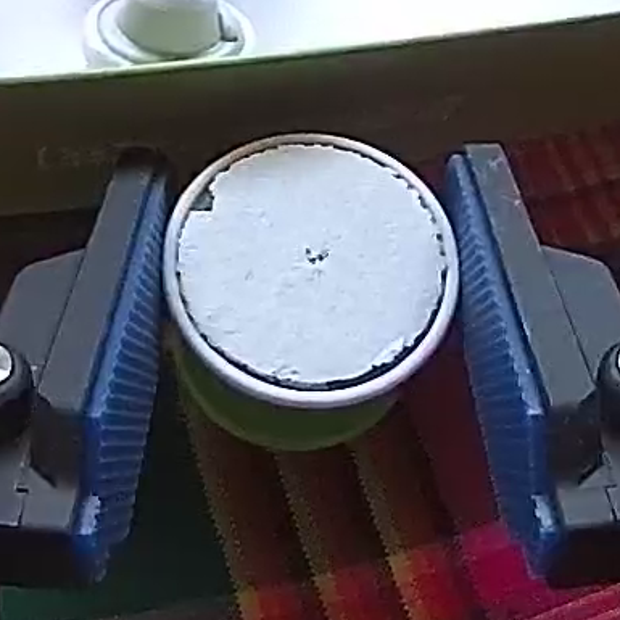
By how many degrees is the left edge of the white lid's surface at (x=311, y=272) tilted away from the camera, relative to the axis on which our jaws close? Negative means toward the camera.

-3

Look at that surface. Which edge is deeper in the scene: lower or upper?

upper

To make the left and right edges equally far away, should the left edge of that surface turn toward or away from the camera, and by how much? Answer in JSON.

{"turn": "away", "degrees": 5}

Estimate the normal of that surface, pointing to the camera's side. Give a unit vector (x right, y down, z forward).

[0.07, -0.34, -0.94]

